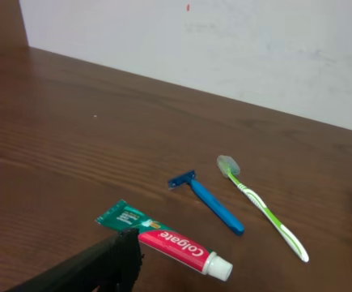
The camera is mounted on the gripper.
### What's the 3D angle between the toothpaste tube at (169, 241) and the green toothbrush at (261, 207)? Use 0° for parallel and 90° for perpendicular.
26°.

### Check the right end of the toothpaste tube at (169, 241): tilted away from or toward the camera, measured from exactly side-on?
Toward.

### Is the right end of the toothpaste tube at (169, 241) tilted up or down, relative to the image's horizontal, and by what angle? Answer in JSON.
{"direction": "down", "degrees": 30}

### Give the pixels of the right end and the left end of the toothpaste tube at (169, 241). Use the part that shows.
(229, 275) and (107, 205)

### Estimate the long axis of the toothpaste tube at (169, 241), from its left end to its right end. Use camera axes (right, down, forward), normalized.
[0.76, 0.34, -0.55]

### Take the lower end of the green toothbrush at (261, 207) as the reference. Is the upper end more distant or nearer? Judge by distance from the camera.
More distant.

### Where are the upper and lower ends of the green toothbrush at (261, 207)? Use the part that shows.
(217, 157) and (309, 259)

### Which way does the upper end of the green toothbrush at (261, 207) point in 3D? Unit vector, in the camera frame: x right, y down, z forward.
[-0.39, -0.54, 0.75]

